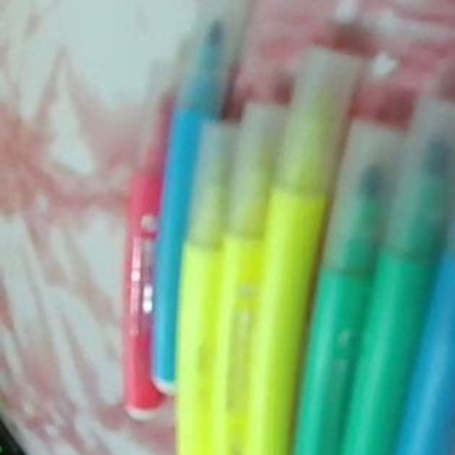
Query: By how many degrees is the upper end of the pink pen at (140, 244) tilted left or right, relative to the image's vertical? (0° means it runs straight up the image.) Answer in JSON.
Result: {"direction": "right", "degrees": 4}
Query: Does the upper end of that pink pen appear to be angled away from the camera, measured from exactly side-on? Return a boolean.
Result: false
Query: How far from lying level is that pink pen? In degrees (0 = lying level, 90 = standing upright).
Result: 2°
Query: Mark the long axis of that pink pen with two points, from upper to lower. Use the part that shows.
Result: (166, 72) and (139, 418)
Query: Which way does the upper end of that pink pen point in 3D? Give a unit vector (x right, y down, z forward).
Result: x=0.15, y=-0.94, z=-0.32
